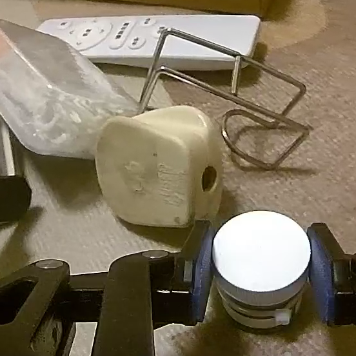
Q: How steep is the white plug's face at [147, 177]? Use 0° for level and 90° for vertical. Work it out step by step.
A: Normal (right, down, forward): (-0.61, 0.28, -0.74)
Up: (-0.15, -0.62, -0.77)
Result: 61°
